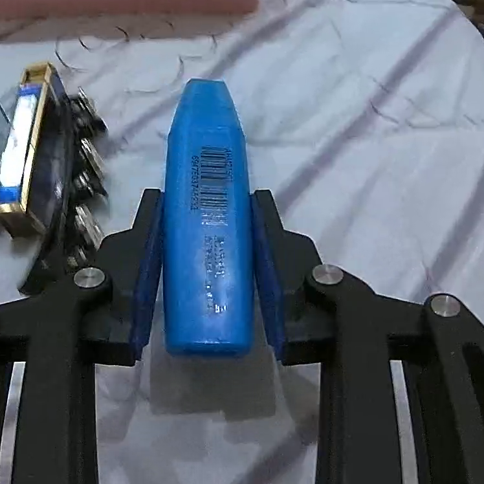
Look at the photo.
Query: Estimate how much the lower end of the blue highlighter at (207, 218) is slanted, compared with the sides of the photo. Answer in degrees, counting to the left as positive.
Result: -2
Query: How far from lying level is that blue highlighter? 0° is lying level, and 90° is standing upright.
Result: 2 degrees
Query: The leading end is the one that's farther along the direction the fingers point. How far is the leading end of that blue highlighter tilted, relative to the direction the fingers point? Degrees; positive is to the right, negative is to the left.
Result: -2
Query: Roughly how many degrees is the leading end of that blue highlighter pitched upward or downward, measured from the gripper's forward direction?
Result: upward by 33 degrees
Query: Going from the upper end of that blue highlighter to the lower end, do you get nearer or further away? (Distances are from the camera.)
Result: nearer
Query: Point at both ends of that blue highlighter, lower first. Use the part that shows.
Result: (211, 356) and (203, 79)
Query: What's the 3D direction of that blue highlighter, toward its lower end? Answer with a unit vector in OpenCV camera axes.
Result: (0.07, 0.92, -0.38)
